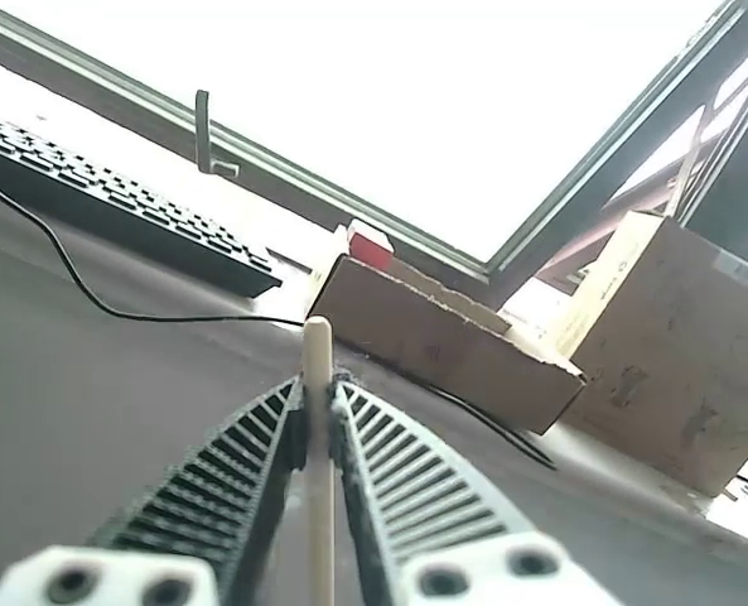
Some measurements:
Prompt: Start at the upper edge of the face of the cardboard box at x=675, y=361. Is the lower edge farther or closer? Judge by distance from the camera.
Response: farther

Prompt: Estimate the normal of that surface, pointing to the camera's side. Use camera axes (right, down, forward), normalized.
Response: (0.01, 0.21, -0.98)

